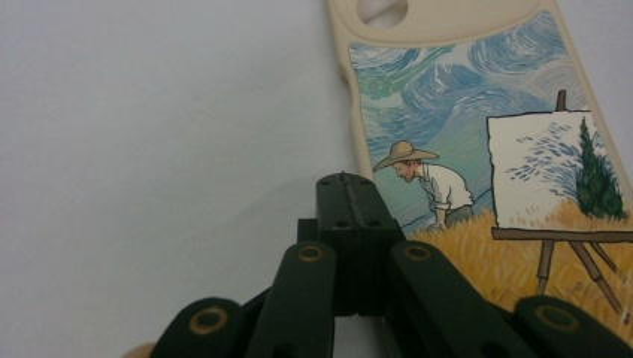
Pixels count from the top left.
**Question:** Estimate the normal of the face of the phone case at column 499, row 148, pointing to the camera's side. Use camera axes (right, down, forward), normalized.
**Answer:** [-0.07, -0.27, -0.96]

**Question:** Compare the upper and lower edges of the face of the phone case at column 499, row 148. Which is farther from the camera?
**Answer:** Upper

